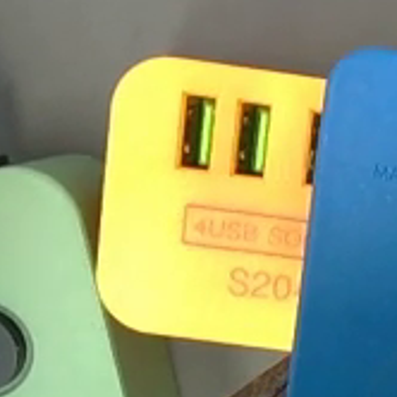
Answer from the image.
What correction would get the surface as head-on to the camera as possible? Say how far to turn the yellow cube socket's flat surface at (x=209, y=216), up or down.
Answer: Turn it 4 degrees up
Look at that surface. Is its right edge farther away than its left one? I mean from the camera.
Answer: No
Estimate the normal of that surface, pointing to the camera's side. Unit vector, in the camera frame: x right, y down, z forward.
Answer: (-0.25, 0.05, -0.97)
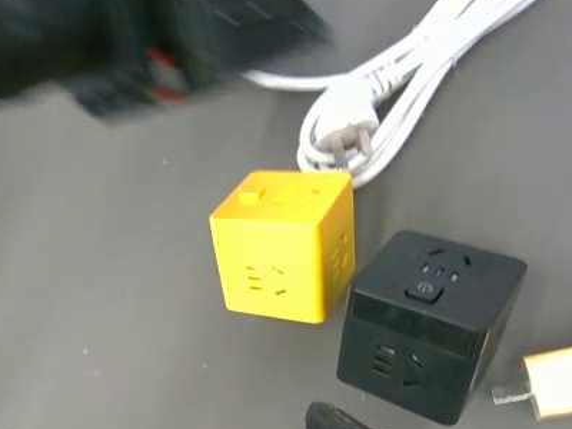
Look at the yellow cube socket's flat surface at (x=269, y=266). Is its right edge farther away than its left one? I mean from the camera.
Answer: No
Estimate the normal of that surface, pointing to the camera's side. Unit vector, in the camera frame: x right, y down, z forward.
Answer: (-0.31, 0.45, -0.83)
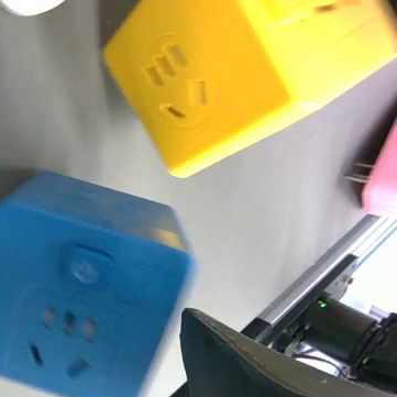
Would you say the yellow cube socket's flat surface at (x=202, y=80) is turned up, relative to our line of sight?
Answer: No
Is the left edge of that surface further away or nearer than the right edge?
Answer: Further away
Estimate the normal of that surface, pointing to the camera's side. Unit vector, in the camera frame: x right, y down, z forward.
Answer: (-0.59, 0.39, -0.70)
